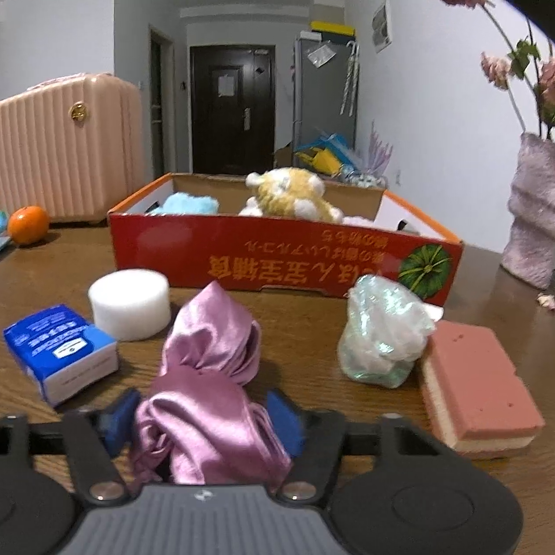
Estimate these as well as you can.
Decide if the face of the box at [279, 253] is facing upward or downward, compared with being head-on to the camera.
Down.

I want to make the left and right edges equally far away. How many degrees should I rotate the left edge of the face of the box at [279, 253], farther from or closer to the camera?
Turn it 4° farther from the camera.

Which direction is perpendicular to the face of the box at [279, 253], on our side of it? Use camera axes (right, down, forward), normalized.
[0.05, 0.48, -0.87]

